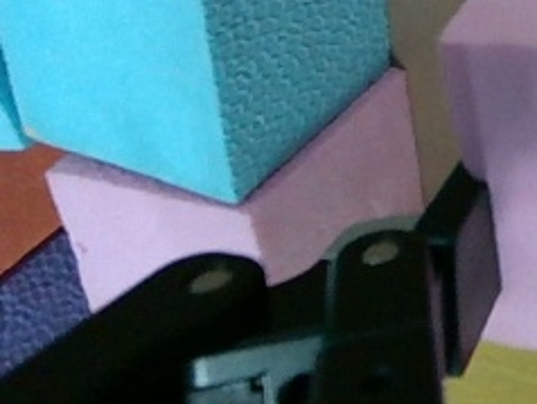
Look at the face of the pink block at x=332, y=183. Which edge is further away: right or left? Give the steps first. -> Normal (right, down, forward): (0.74, 0.26, -0.61)
Result: Right
